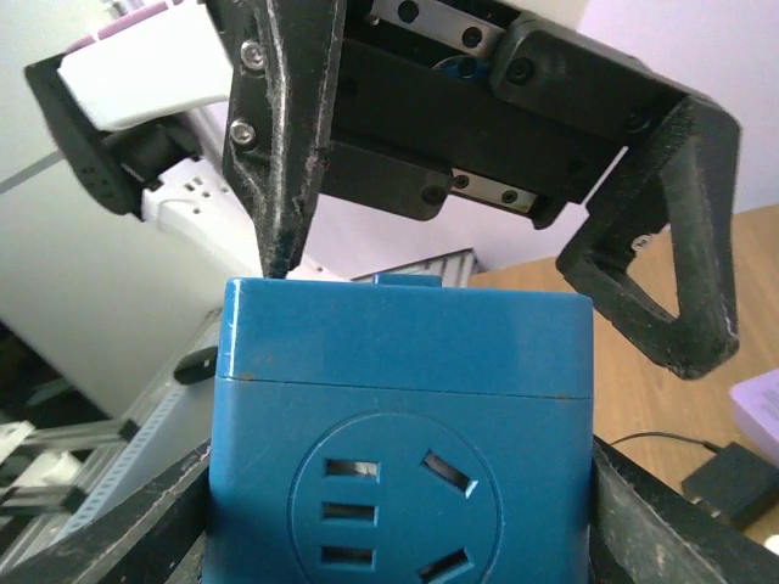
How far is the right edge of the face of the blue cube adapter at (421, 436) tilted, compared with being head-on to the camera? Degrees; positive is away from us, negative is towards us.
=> 4
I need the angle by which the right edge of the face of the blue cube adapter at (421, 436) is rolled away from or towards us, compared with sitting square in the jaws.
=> away by 1°
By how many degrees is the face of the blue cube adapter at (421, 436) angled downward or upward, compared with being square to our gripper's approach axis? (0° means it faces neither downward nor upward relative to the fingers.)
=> up by 30°
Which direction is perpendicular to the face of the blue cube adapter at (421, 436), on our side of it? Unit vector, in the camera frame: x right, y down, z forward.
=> [0.00, -0.08, -1.00]
